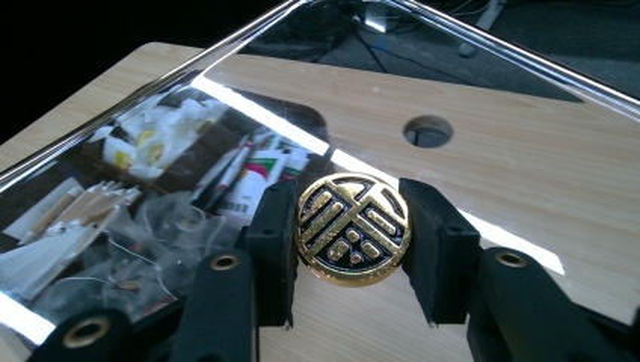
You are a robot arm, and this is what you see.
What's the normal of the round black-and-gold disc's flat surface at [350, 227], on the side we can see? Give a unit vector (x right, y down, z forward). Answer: [-0.11, -0.43, -0.89]
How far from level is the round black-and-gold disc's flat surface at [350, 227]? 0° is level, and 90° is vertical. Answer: 14°
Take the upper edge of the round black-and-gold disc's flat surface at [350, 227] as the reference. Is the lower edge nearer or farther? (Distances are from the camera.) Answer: nearer
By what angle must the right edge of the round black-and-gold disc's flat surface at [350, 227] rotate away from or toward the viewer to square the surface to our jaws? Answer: turn it away from the viewer by 7°
